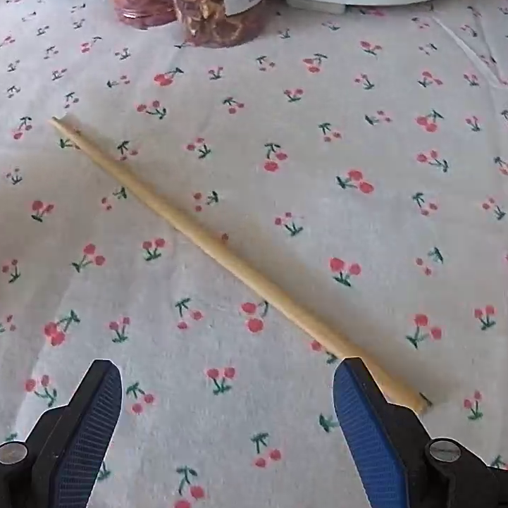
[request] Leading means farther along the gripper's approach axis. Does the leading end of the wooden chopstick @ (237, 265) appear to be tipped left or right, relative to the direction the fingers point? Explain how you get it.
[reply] Ends: left (49, 119); right (424, 411)
Axis, right to left (right, down, forward): x=-0.76, y=-0.58, z=0.29
Fingers: x=-0.05, y=-0.25, z=0.97
Result: left
